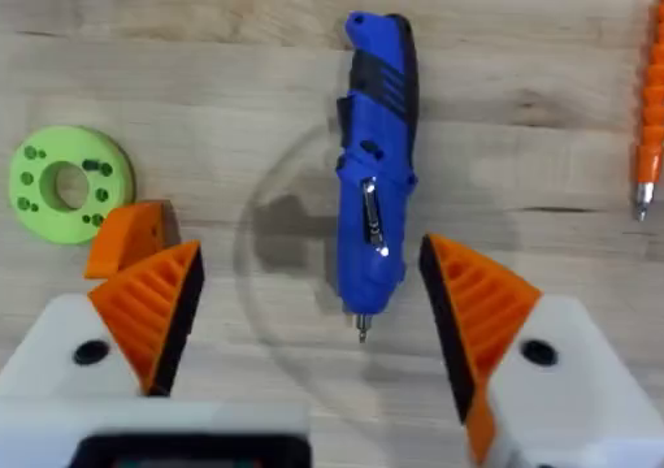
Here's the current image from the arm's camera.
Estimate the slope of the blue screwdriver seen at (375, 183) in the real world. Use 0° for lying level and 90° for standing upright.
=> 3°
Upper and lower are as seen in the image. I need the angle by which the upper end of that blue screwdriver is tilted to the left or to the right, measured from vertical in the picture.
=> Right by 4°
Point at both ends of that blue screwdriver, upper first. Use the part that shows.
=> (386, 11) and (365, 342)
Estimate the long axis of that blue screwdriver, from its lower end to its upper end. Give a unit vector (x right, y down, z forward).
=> (0.06, -0.99, -0.08)
